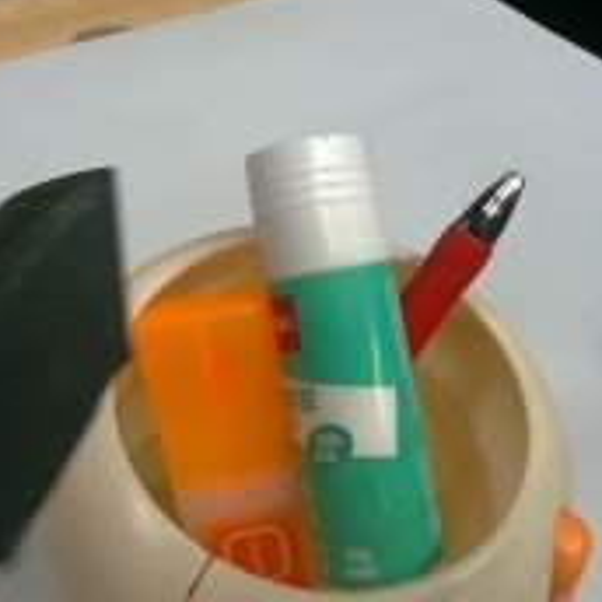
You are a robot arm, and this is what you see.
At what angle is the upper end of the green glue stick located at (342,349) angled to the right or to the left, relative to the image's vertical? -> 10 degrees left
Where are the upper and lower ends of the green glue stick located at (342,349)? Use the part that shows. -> (307,138) and (382,586)
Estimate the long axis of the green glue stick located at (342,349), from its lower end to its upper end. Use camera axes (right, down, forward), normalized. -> [-0.17, -0.99, 0.00]
